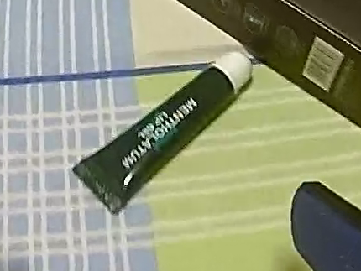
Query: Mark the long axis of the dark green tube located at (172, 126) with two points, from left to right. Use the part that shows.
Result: (91, 195) and (251, 55)
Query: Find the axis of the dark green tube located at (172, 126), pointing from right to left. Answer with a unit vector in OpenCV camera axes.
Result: [-0.72, 0.64, -0.28]
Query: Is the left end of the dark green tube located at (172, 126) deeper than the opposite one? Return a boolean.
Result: False
